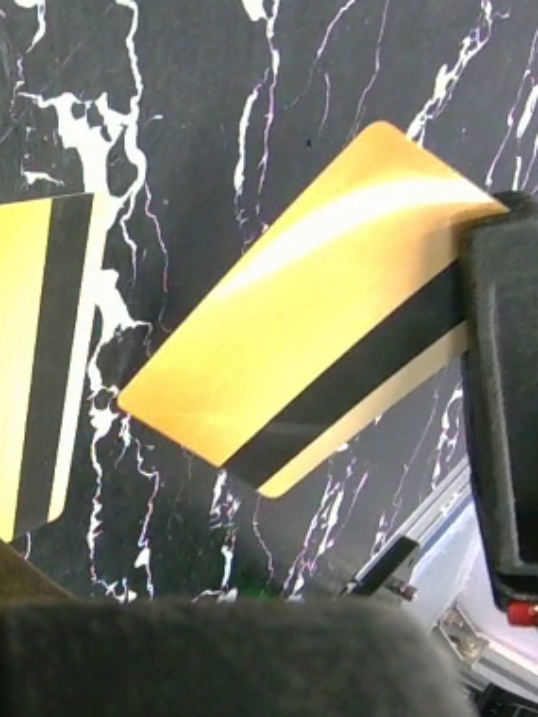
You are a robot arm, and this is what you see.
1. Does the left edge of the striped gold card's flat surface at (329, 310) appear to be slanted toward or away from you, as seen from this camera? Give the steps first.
Normal (right, down, forward): x=0.21, y=0.47, z=-0.86
Result: Toward me.
